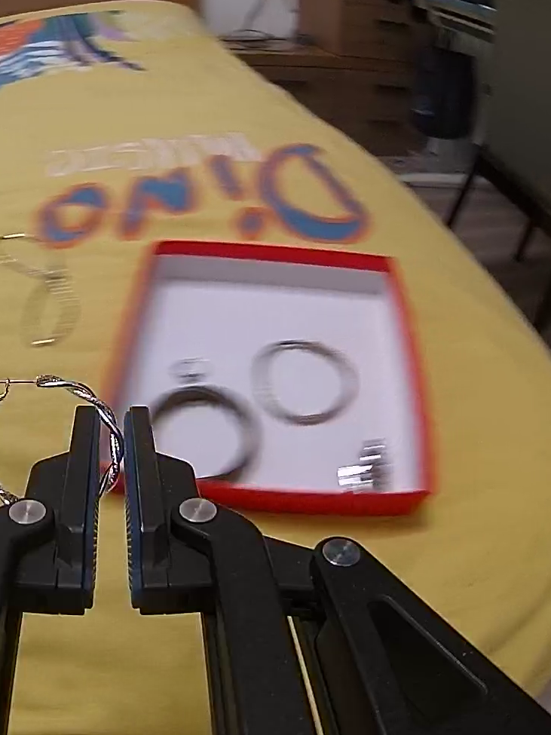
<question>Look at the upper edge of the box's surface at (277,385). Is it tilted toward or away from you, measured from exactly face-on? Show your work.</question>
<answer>Normal (right, down, forward): [0.13, -0.61, -0.78]
Result: away from me</answer>
